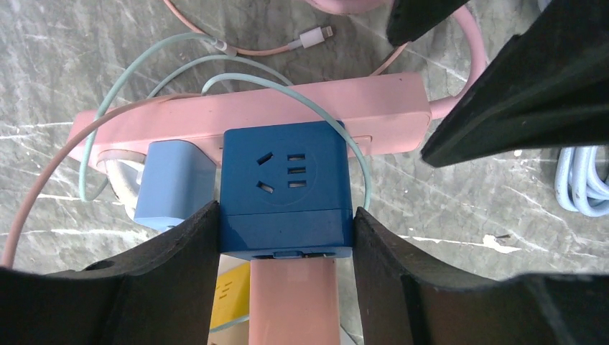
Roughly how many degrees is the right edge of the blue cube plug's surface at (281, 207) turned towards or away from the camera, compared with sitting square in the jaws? towards by 7°
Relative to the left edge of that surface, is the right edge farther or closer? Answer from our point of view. closer
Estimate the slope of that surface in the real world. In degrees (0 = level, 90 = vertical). 45°
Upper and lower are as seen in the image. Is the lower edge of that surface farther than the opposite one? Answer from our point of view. no
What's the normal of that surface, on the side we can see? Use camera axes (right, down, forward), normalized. x=-0.12, y=-0.34, z=-0.93
